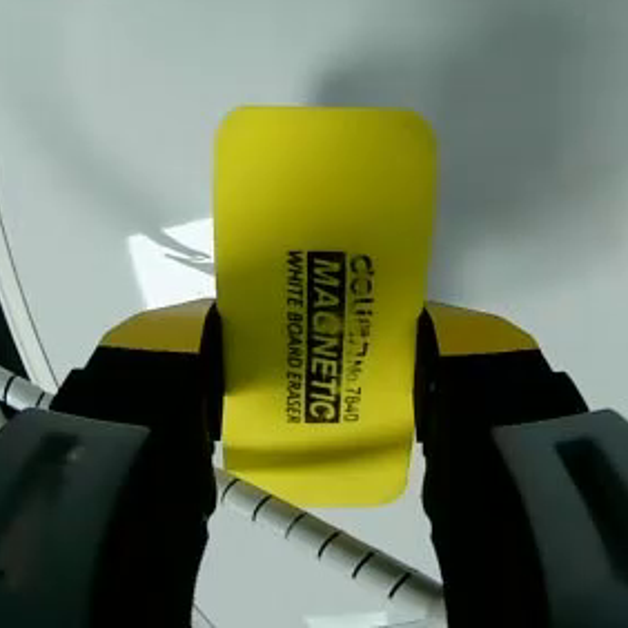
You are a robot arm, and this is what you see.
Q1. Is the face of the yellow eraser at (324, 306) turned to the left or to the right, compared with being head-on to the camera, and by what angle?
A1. to the right by 2°

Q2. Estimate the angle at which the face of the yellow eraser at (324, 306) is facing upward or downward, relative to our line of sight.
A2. downward by 20°

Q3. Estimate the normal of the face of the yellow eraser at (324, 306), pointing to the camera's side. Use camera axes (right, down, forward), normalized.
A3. x=0.01, y=0.36, z=-0.93

